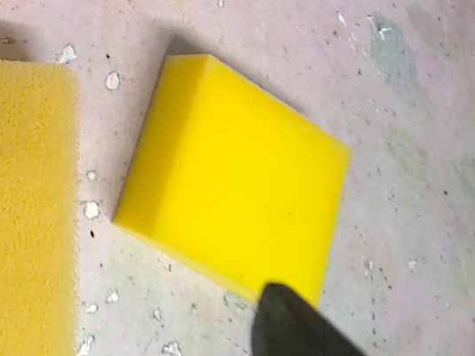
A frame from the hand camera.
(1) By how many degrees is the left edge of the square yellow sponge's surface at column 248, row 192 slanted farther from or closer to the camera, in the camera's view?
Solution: 46 degrees closer
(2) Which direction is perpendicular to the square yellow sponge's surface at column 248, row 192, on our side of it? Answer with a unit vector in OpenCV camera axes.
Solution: [0.70, 0.10, -0.70]
